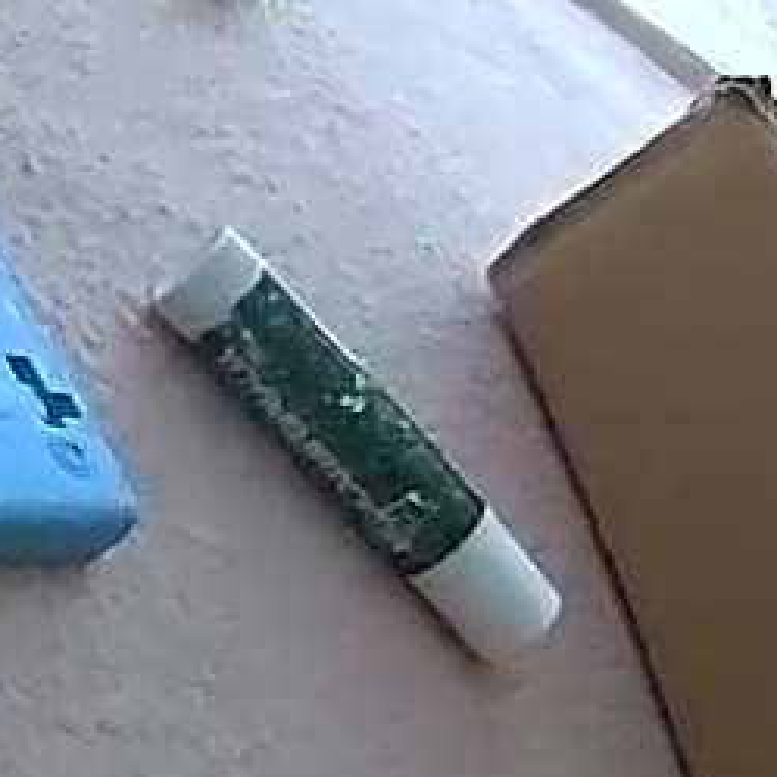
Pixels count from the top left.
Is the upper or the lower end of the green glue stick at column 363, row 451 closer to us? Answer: Upper
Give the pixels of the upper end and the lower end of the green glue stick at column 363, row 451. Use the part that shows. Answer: column 187, row 263 and column 529, row 647
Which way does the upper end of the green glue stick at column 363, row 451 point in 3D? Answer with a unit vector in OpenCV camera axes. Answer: (-0.65, -0.72, -0.24)
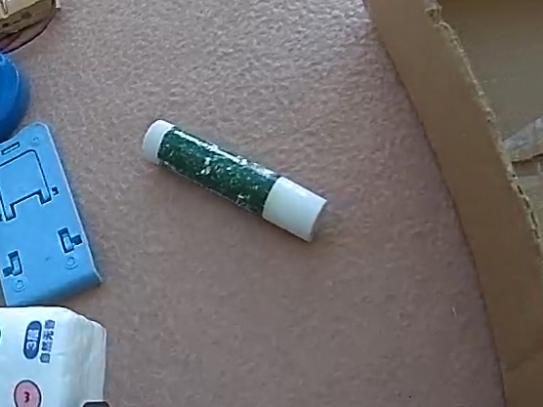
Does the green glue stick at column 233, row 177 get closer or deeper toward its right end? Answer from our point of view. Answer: Closer
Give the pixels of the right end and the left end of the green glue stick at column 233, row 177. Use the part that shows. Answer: column 319, row 225 and column 145, row 133
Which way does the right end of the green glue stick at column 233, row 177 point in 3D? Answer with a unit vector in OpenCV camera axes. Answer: (0.87, 0.45, -0.22)
